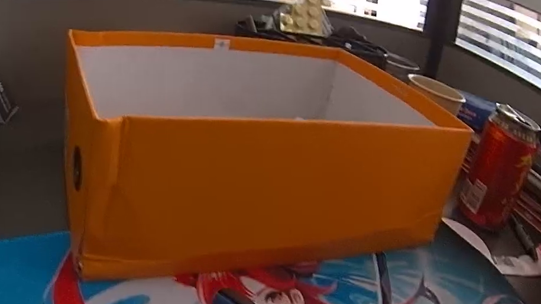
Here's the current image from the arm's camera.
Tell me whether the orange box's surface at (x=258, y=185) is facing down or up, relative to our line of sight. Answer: Down.
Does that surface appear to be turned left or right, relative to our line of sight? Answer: Right.
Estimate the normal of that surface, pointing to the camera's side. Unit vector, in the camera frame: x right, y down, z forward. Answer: [0.43, 0.46, -0.78]
